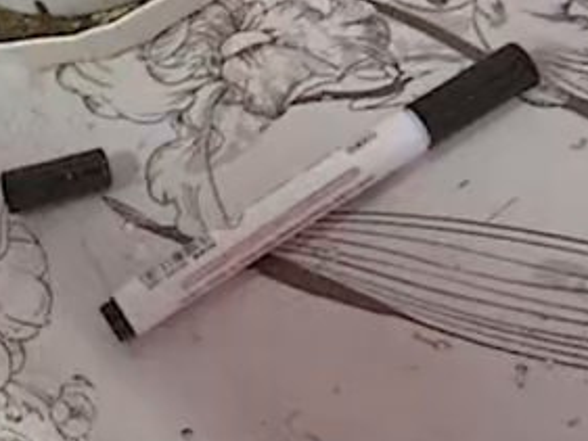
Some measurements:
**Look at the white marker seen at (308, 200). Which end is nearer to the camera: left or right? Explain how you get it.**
Ends: left (110, 329); right (530, 56)
Axis, right to left (right, down, forward): x=-0.82, y=0.54, z=-0.16
Result: Left

